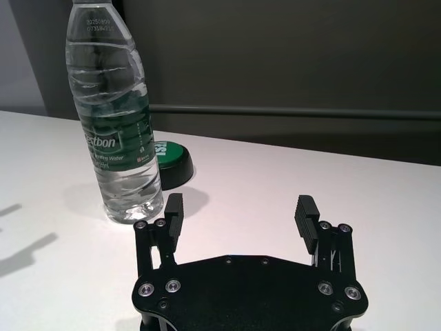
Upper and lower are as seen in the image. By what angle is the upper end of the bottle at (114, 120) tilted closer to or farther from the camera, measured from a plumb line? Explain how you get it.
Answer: Ends: upper (85, 0); lower (138, 221)
Axis, lower to upper (right, down, forward): x=-0.04, y=-0.87, z=-0.49
Up: x=0.00, y=-0.87, z=-0.50
Result: farther by 1 degree
